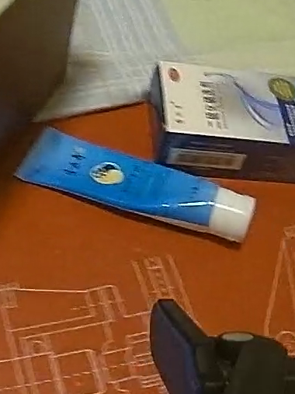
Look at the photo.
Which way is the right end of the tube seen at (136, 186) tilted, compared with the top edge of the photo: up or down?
Down
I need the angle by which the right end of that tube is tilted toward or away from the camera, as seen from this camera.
Toward by 16 degrees
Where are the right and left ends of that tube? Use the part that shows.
(249, 224) and (24, 148)
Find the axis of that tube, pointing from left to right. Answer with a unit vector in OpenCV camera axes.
x=0.92, y=0.31, z=-0.24
